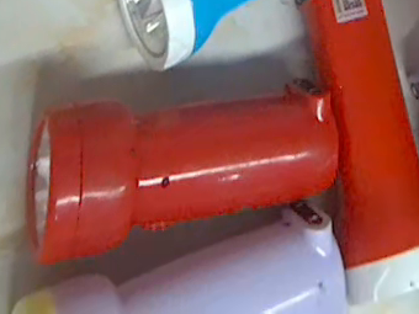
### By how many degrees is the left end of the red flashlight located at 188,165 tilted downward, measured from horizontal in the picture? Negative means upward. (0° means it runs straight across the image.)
13

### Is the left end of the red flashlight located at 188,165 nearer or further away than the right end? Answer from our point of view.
nearer

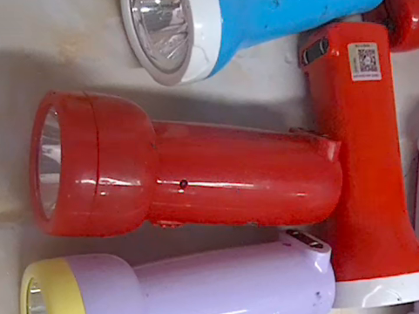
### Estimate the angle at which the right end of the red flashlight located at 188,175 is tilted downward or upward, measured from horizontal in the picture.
downward by 4 deg

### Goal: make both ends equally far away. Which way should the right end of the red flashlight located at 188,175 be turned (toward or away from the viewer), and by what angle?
turn it toward the viewer by 35 deg

